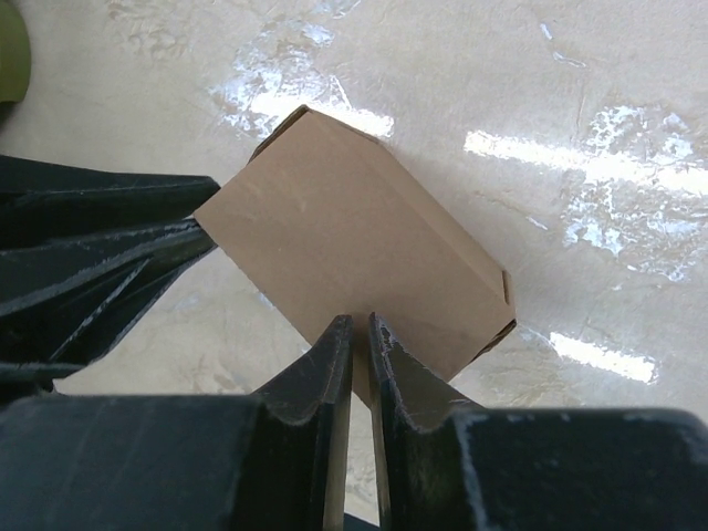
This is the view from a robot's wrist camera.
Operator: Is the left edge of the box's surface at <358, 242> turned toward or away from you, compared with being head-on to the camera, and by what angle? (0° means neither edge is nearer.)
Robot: 3 degrees away
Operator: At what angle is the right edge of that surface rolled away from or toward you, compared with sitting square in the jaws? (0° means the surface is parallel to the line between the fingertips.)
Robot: 3 degrees toward
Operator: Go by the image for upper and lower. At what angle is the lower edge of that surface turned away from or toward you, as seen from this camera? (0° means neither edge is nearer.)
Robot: 10 degrees toward
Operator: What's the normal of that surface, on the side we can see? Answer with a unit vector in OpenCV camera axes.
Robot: x=-0.07, y=-0.11, z=-0.99
